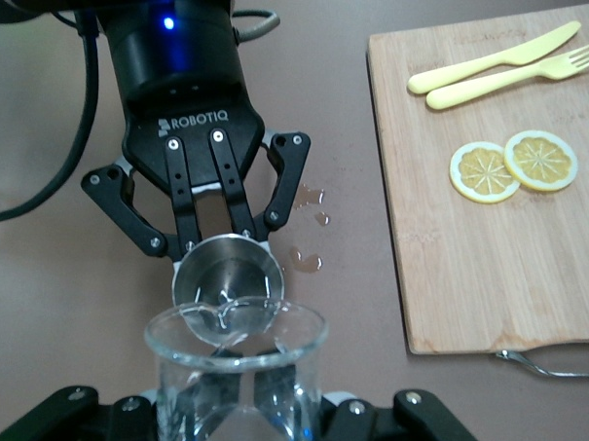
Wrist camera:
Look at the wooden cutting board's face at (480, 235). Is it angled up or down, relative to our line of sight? up
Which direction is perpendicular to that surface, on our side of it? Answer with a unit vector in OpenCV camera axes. [-0.12, -0.40, -0.91]
